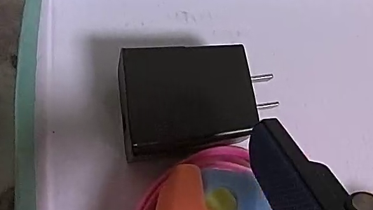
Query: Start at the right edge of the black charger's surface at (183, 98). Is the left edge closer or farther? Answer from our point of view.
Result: closer
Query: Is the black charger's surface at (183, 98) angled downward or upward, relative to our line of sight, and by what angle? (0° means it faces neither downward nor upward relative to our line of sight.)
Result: upward by 15°
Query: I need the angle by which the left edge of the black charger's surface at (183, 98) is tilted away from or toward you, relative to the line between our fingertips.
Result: toward me by 3°
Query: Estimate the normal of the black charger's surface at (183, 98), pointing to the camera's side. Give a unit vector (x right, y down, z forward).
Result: (0.25, -0.24, -0.94)
